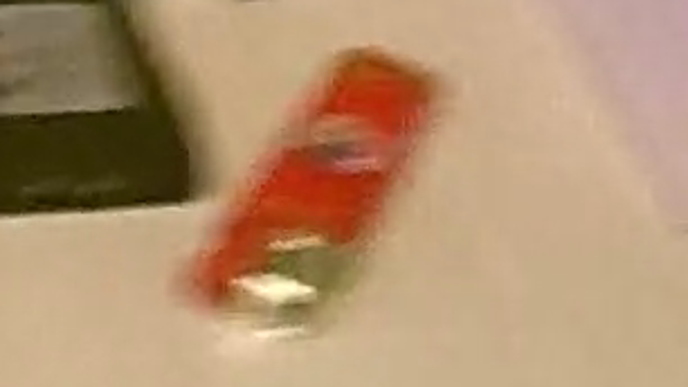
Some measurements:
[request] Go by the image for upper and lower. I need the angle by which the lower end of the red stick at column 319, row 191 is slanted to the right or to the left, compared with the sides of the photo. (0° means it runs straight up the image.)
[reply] 31° to the left.
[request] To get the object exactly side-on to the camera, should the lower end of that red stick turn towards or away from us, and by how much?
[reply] Turn it 49° away from us.
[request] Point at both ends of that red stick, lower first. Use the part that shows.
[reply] column 235, row 329 and column 403, row 54
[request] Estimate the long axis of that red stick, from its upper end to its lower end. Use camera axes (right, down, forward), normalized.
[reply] x=-0.33, y=0.56, z=-0.76
